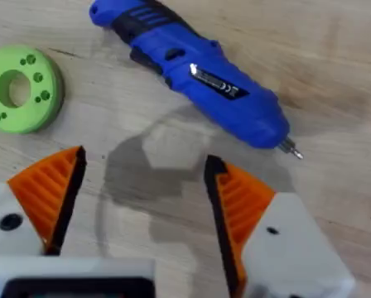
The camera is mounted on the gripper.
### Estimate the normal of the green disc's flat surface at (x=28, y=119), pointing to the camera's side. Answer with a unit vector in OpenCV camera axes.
[-0.01, 0.06, -1.00]

